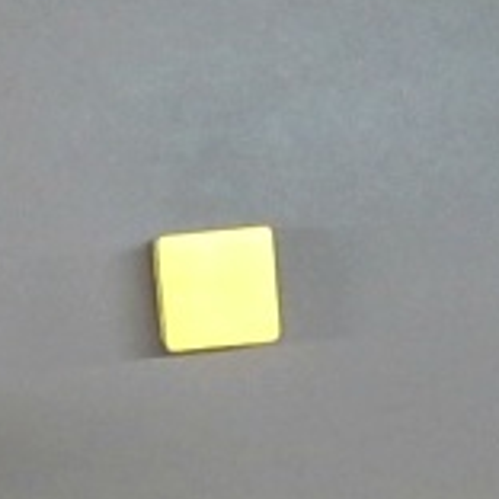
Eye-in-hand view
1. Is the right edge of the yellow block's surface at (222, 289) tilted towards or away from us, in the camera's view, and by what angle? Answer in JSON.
{"direction": "away", "degrees": 4}
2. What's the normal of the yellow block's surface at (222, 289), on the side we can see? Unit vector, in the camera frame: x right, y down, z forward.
(0.09, -0.02, -1.00)
